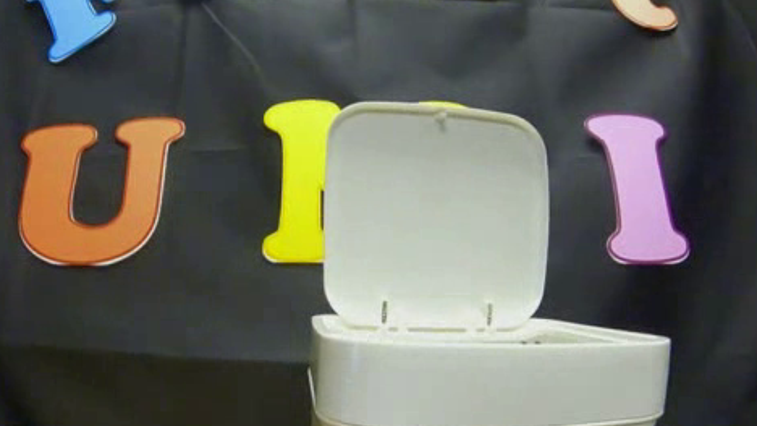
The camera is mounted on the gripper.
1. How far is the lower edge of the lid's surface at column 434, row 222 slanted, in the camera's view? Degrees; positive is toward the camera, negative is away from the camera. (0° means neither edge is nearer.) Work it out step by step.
Normal (right, down, forward): x=0.14, y=-0.07, z=-0.99
Result: 3
